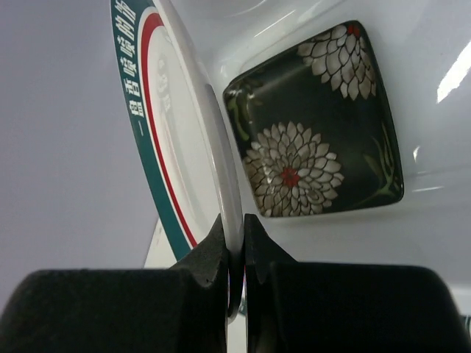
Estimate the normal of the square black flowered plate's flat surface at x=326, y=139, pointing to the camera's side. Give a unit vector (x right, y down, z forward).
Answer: [-0.65, 0.19, -0.74]
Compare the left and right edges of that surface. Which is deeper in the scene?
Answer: the left edge
